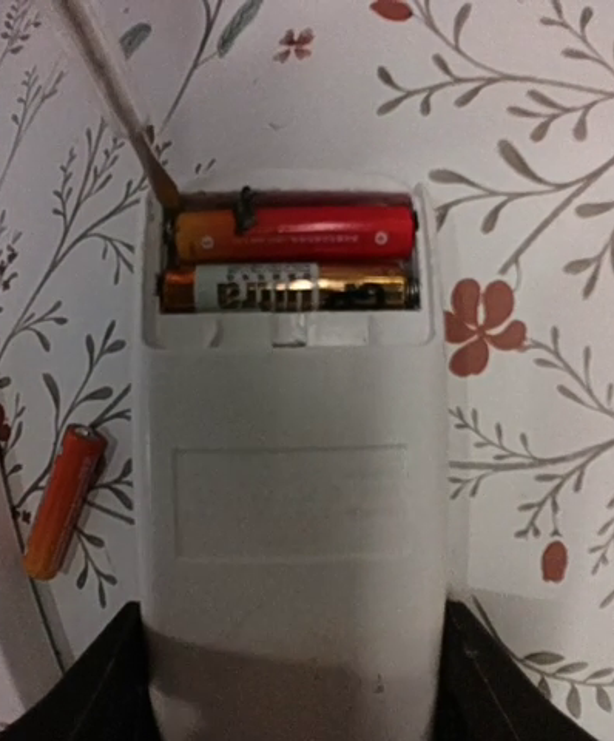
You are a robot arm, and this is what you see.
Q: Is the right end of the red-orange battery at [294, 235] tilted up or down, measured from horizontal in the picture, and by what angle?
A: 2° up
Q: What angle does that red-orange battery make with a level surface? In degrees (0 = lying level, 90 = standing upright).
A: 19°
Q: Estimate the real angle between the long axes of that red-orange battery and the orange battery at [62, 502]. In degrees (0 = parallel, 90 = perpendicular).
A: 61°
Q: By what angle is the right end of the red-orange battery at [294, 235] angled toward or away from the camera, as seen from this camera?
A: 2° away
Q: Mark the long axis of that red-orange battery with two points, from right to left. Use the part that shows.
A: [414, 233] and [173, 241]
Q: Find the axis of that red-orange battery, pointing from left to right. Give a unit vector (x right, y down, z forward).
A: x=1.00, y=-0.04, z=0.04
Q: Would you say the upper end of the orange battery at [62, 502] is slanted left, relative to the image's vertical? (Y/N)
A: N
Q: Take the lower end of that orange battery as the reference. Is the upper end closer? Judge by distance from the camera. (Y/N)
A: Y
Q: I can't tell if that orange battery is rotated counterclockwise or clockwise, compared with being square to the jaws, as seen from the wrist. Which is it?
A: clockwise
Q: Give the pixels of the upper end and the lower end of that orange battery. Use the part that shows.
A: [90, 428] and [35, 578]
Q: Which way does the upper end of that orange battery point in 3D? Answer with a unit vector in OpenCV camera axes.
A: x=0.45, y=-0.89, z=-0.08
